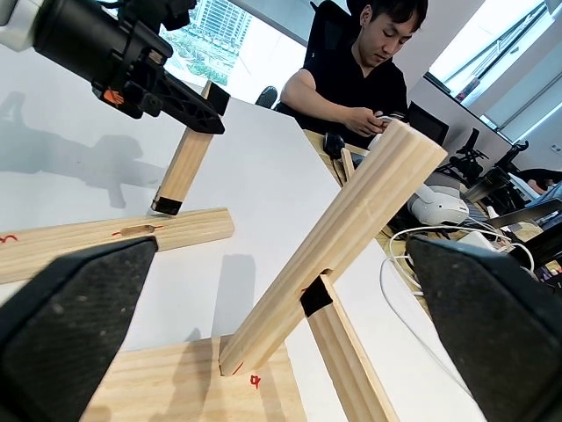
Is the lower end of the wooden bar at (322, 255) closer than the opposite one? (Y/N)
N
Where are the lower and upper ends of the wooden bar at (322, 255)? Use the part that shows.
(222, 373) and (423, 135)
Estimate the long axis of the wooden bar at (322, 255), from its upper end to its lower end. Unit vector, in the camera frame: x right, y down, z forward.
[-0.53, 0.77, 0.35]
